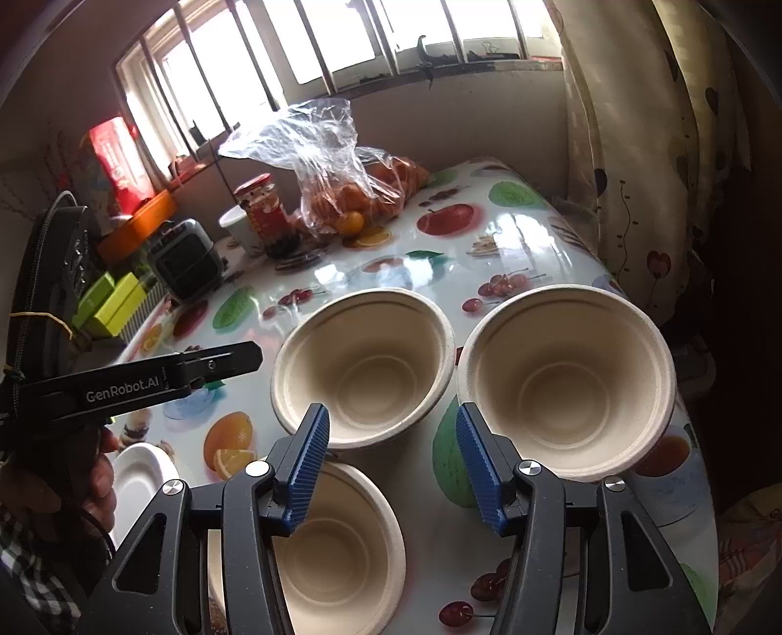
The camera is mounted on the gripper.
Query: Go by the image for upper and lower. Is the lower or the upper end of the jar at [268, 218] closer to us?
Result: upper
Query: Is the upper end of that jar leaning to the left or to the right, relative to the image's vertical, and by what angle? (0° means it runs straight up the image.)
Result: left by 26 deg
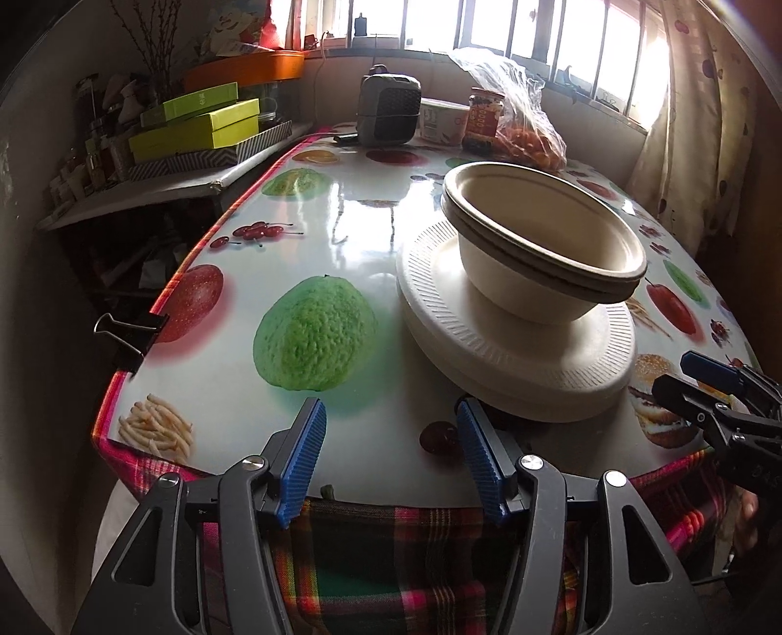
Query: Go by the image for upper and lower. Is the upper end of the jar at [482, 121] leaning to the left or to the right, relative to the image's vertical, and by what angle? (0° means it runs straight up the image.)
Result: right by 14 deg
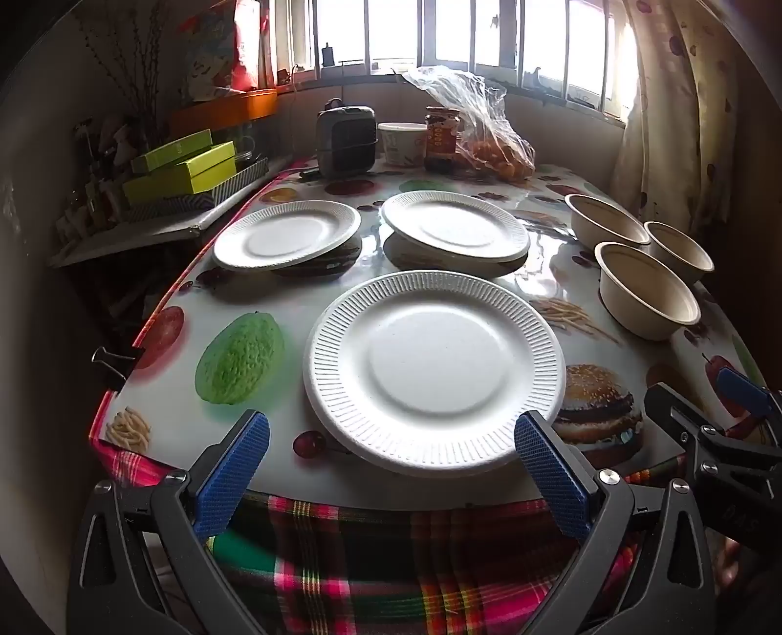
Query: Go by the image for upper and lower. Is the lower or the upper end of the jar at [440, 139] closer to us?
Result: upper
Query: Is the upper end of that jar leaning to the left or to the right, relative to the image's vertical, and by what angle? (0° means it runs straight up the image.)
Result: right by 1 deg
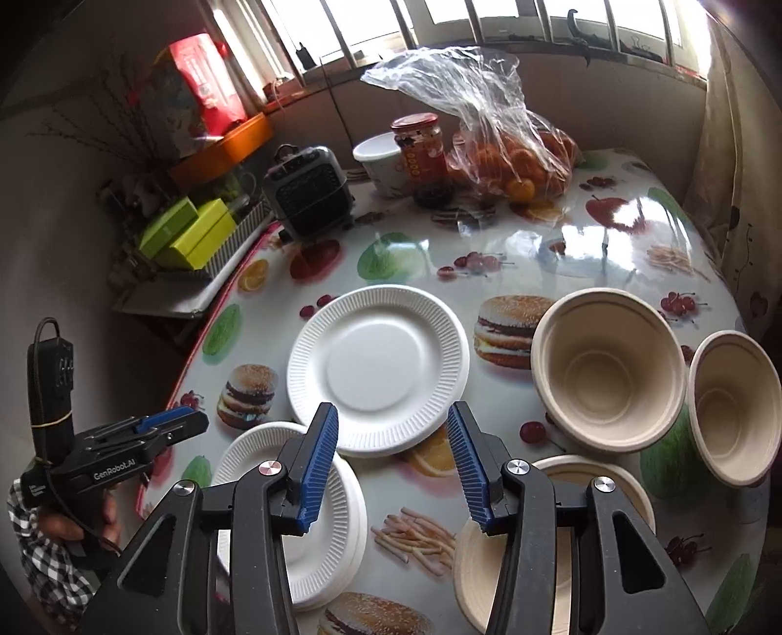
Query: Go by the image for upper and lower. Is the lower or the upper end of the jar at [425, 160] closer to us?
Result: upper
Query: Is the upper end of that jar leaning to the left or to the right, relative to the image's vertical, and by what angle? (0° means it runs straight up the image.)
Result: left by 14 deg
